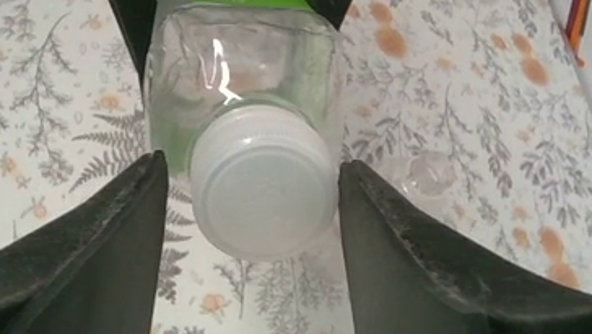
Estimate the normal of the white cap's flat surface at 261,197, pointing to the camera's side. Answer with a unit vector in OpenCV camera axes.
x=0.16, y=0.42, z=-0.89
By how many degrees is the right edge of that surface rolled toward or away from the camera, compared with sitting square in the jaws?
away by 7 degrees
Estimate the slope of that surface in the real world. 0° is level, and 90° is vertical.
53 degrees
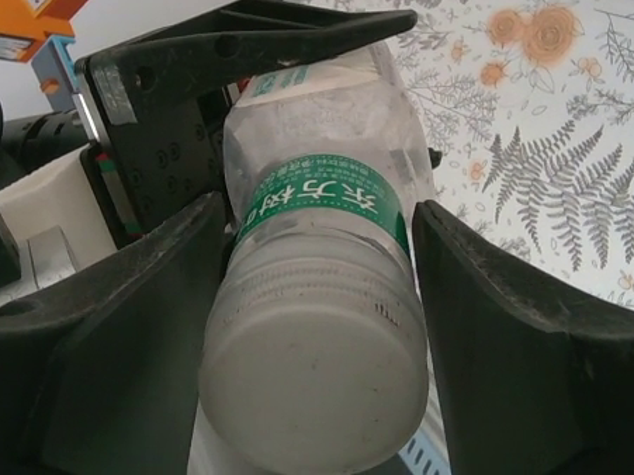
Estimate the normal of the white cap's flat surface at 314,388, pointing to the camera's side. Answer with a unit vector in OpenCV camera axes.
x=-0.11, y=0.46, z=-0.88
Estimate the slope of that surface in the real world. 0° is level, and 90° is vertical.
53 degrees
